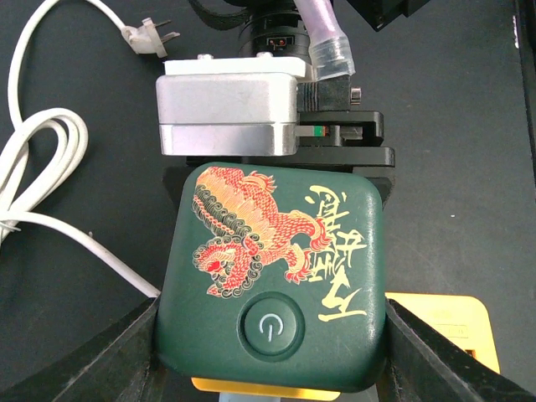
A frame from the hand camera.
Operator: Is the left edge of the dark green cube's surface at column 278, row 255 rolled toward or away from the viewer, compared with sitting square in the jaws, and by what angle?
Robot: 0°.
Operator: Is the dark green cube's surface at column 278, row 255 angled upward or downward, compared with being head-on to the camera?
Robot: Upward.
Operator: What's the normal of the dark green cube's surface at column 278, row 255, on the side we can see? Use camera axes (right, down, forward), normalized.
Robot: (-0.01, -0.33, -0.94)
